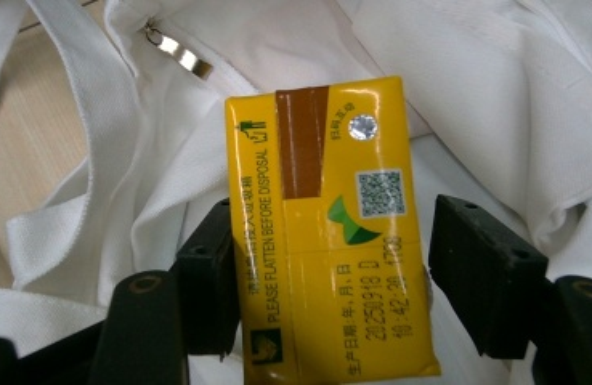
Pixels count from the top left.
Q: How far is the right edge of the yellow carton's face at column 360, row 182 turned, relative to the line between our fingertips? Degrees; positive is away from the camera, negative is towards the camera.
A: -4
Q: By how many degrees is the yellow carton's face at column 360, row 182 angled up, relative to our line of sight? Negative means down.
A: 8
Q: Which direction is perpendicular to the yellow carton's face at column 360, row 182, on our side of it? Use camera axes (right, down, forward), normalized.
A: (-0.11, -0.11, -0.99)
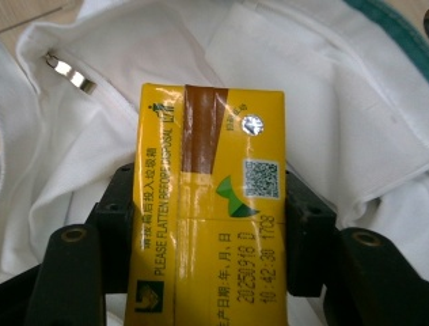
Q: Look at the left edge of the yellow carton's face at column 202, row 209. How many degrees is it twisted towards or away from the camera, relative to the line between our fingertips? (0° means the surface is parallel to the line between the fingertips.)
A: 1° away
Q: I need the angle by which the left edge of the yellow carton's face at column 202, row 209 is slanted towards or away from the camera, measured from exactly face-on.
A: 5° towards
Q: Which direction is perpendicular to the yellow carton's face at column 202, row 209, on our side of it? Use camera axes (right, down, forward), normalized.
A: (0.12, -0.20, -0.97)
